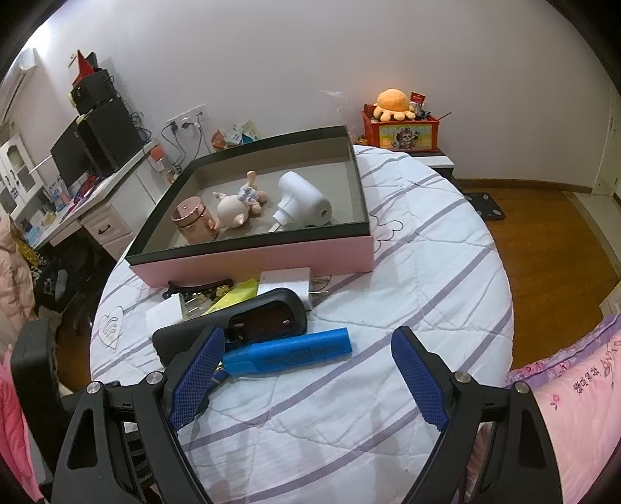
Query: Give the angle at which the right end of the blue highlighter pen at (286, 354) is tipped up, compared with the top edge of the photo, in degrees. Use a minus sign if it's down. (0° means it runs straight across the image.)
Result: 11
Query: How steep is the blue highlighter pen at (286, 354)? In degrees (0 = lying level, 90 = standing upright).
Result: 0°
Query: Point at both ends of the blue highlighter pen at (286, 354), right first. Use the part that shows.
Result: (349, 339) and (222, 364)
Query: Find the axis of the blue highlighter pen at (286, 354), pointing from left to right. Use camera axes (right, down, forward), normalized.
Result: x=0.97, y=-0.26, z=-0.02
